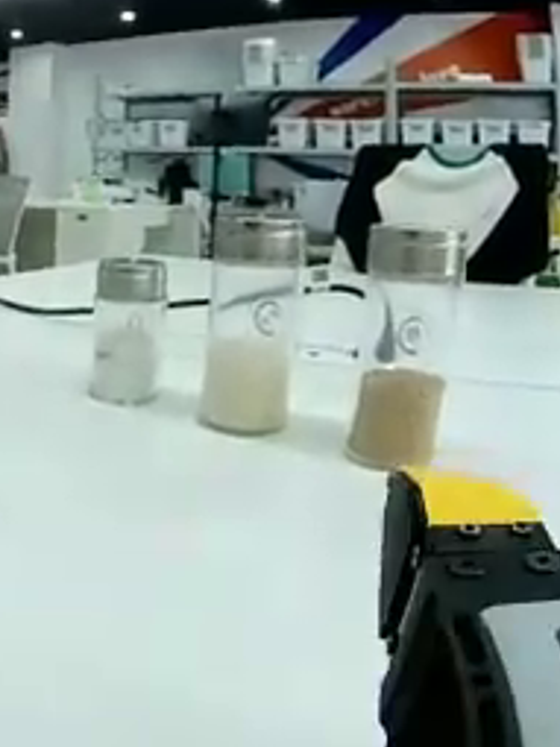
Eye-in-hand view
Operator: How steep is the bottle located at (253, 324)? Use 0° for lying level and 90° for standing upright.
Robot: 90 degrees.
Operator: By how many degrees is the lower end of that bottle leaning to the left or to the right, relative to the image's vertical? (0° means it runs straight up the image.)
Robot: Left by 5 degrees.
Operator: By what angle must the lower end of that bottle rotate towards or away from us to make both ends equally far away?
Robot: Turn it towards us by 13 degrees.
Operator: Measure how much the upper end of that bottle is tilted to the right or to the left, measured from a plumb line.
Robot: 0 degrees.
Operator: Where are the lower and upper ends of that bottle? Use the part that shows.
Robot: (240, 433) and (261, 214)
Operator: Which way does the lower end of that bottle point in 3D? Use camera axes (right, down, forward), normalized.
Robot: x=-0.10, y=0.95, z=0.29
